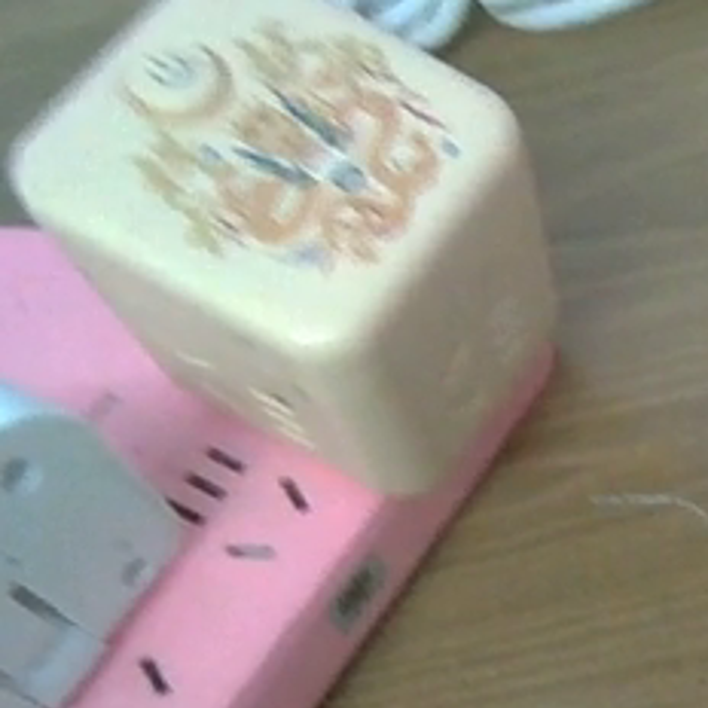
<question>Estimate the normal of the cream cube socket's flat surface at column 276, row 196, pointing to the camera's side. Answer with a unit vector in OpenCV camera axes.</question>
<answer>(-0.23, -0.46, -0.86)</answer>
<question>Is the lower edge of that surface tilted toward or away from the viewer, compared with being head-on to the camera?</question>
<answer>toward the viewer</answer>
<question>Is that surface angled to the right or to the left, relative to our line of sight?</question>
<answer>to the left</answer>
